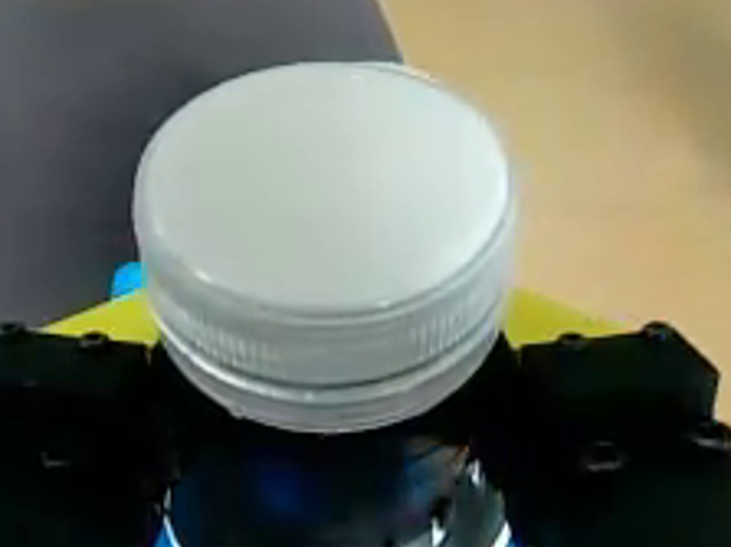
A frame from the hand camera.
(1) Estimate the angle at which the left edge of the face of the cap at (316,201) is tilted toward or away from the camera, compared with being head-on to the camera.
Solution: 5 deg away
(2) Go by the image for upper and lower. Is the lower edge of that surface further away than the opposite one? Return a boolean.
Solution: false
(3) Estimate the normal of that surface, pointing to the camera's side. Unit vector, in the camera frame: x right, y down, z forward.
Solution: [-0.01, -0.53, -0.85]
